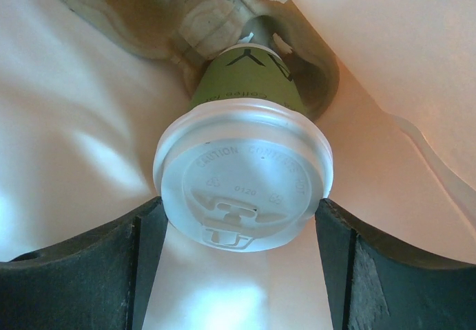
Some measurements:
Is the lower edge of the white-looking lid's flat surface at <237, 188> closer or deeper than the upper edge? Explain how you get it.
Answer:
Normal (right, down, forward): (-0.05, 0.56, -0.83)
Result: deeper
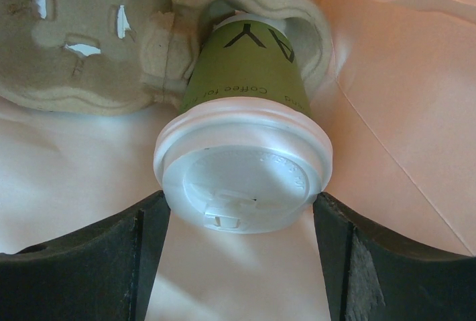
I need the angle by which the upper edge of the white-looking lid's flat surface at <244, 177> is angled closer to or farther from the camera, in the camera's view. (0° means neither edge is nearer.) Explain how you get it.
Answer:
Normal (right, down, forward): (-0.05, 0.67, -0.74)
Result: closer by 45°
